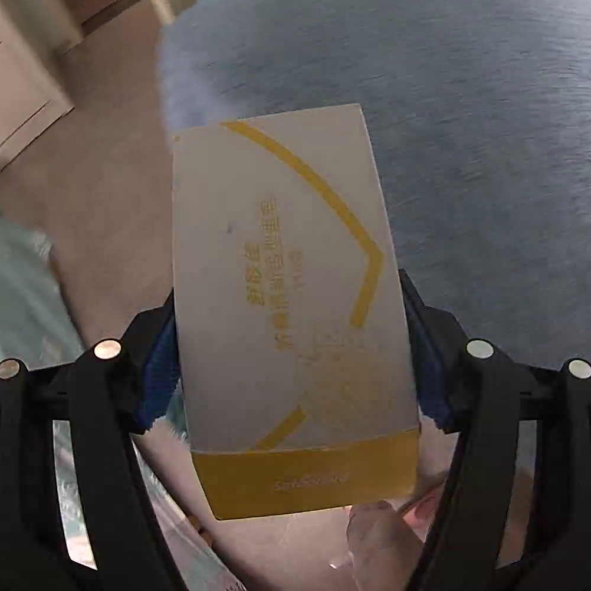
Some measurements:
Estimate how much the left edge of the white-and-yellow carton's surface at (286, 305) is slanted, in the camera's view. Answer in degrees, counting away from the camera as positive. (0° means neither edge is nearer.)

4

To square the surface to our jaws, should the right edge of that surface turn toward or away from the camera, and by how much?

turn it 3° away from the camera

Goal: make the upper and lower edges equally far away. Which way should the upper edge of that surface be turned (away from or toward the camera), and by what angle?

turn it 6° toward the camera

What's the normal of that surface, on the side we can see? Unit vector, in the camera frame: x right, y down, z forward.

(-0.04, -0.14, -0.99)

